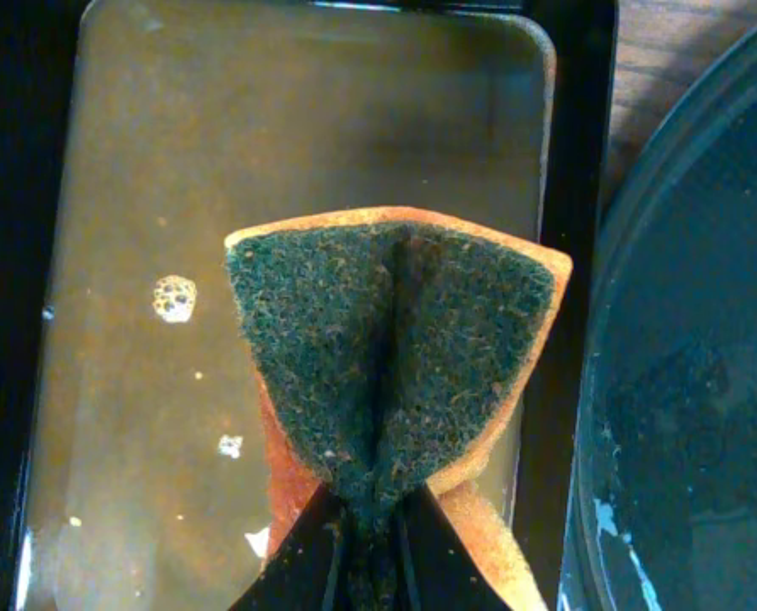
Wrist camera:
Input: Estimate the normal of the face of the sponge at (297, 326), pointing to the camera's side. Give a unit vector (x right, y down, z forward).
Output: (0.01, 0.00, -1.00)
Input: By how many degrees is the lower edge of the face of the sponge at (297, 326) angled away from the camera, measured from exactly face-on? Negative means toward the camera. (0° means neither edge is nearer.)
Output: 2
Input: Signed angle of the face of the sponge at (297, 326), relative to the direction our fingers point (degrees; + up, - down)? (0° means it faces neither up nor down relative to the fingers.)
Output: 26
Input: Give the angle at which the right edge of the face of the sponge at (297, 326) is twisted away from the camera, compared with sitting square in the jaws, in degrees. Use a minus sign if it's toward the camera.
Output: 0
